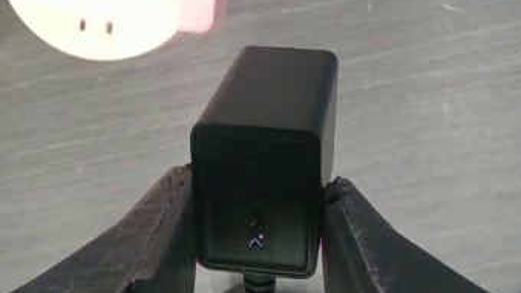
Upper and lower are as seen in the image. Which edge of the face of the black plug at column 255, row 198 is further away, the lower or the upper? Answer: the lower edge
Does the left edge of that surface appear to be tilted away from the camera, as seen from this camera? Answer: yes
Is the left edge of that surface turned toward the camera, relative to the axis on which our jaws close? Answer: no
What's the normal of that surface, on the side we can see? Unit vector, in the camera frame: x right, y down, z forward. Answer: [-0.18, 0.42, -0.89]
